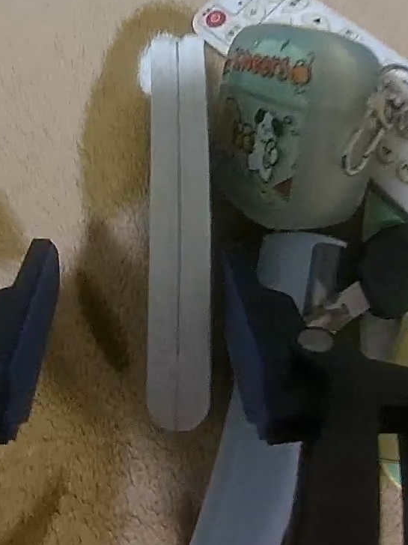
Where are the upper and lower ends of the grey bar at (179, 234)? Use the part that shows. (176, 35) and (177, 431)
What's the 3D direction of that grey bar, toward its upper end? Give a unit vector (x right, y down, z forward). [-0.01, -1.00, 0.07]
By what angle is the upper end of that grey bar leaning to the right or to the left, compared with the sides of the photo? 0°.
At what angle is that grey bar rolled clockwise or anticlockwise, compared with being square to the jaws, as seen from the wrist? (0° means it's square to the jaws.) Clockwise by 1°.
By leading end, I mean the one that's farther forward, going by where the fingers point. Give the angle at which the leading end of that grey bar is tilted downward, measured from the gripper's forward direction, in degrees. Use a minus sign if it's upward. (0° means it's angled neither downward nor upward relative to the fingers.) -54
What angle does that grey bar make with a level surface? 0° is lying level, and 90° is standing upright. 3°.
